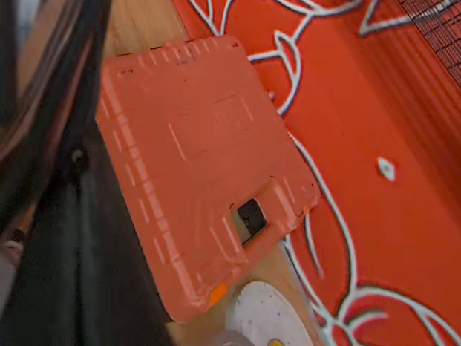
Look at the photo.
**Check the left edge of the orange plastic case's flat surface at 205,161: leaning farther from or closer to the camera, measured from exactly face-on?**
closer

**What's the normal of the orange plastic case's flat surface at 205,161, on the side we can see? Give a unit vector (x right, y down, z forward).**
[0.75, -0.34, -0.56]

